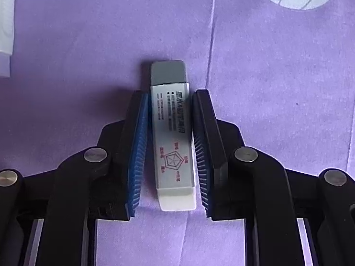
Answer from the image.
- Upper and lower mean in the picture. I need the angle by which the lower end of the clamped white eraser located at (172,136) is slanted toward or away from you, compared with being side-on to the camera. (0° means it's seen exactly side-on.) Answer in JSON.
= {"direction": "away", "degrees": 4}
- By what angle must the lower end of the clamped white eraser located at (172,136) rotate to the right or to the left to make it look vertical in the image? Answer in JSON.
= {"turn": "left", "degrees": 2}
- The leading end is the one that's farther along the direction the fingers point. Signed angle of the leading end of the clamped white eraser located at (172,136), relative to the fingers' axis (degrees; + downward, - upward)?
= -57
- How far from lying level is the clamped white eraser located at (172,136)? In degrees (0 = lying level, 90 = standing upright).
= 1°
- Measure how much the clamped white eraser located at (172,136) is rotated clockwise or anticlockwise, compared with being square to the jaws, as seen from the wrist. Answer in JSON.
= {"direction": "anticlockwise", "degrees": 3}
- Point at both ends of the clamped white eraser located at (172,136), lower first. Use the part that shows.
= (175,211) and (169,60)
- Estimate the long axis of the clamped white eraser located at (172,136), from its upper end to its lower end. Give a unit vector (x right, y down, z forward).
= [0.04, 1.00, 0.05]
